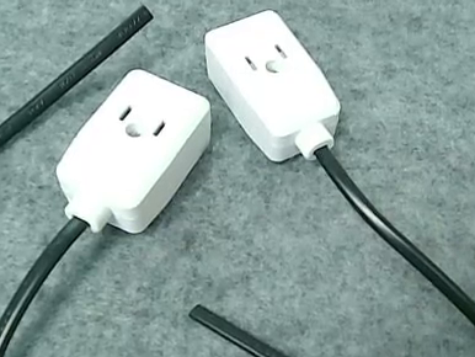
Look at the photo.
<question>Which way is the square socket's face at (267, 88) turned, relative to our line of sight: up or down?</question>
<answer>up</answer>
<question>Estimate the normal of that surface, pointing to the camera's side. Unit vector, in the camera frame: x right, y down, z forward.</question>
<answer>x=-0.01, y=-0.52, z=-0.86</answer>
